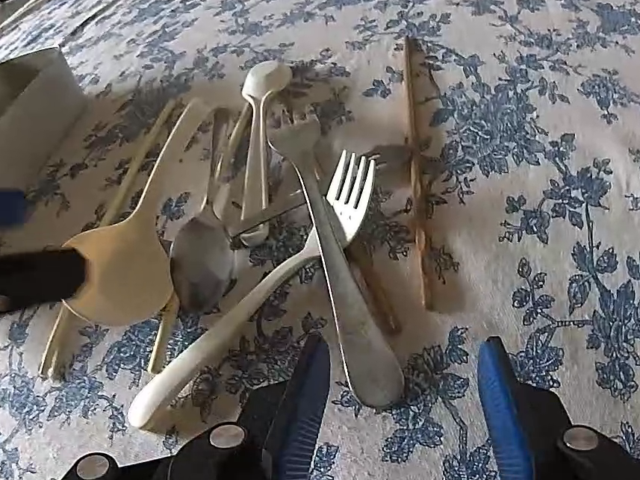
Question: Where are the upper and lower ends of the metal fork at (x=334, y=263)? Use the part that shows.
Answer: (x=290, y=117) and (x=384, y=408)

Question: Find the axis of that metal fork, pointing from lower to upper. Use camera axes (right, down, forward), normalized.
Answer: [-0.24, -0.79, 0.56]

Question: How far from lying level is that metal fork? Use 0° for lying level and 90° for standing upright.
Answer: 4 degrees

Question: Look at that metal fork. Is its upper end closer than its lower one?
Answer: nope

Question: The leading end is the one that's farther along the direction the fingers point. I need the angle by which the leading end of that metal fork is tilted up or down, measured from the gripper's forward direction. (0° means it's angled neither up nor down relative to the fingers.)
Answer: 42 degrees up

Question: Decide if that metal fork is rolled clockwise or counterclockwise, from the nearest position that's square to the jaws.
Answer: counterclockwise

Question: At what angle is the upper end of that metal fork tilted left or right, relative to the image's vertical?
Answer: 18 degrees left

